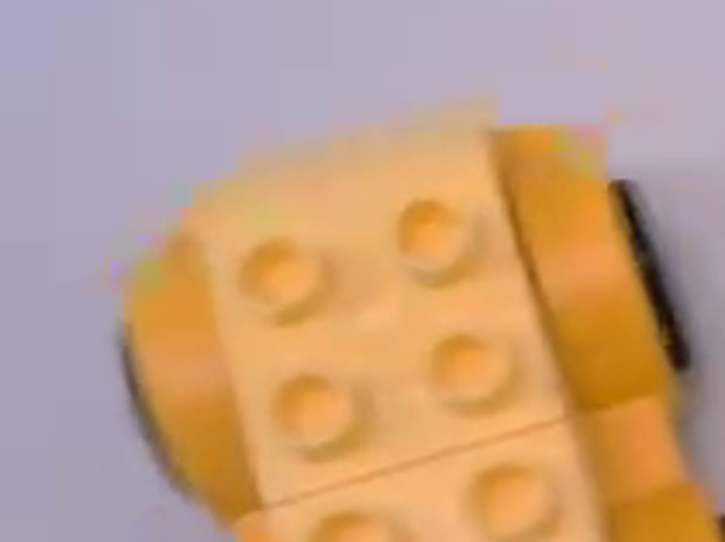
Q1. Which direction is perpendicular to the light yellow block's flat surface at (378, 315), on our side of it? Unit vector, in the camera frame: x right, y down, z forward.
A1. [-0.29, -0.35, -0.89]

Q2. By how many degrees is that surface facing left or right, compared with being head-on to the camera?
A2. 17° left

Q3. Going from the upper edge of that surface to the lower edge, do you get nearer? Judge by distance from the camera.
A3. yes

